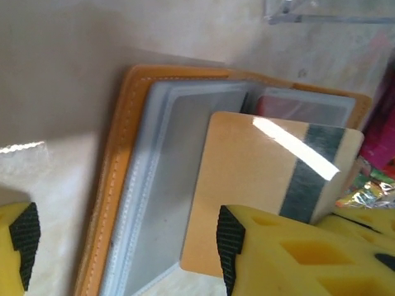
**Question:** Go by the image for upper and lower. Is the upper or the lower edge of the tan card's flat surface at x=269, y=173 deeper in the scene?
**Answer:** Lower

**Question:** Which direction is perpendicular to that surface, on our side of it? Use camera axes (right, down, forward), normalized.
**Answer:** x=-0.05, y=0.41, z=-0.91

